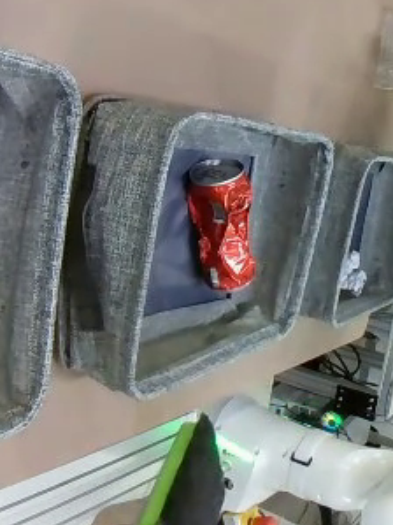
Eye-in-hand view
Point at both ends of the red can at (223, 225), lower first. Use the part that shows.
(234, 290) and (212, 159)
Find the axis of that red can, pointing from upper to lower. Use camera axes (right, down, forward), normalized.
(0.18, 0.83, 0.53)
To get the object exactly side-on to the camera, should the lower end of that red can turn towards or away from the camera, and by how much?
Turn it 29° towards the camera
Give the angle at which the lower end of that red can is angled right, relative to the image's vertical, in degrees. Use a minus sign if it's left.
10
